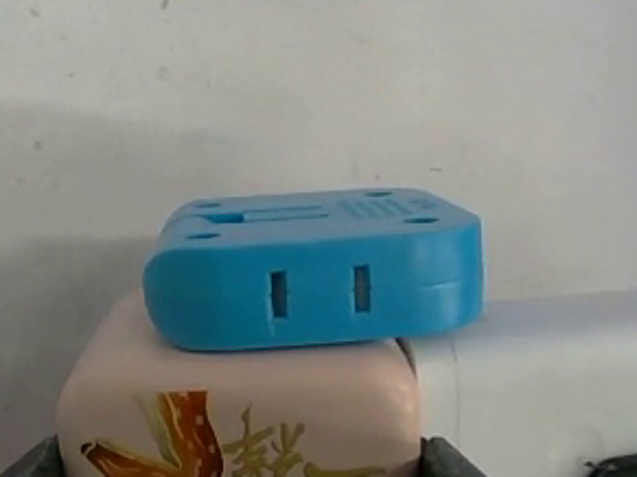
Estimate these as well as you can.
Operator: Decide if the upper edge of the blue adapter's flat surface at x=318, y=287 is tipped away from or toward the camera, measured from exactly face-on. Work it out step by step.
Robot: Normal (right, down, forward): x=0.16, y=0.15, z=-0.98
Result: Toward
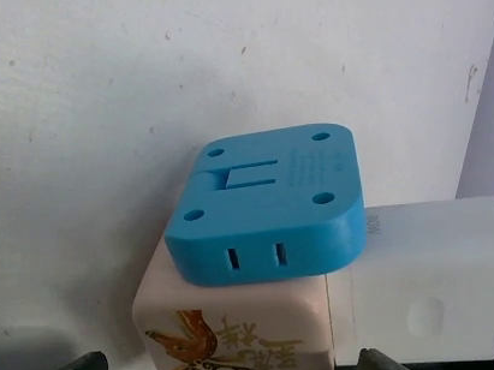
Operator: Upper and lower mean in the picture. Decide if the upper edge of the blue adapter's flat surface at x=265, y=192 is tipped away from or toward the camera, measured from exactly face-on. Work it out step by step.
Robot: Normal (right, down, forward): x=-0.19, y=-0.88, z=-0.44
Result: Away
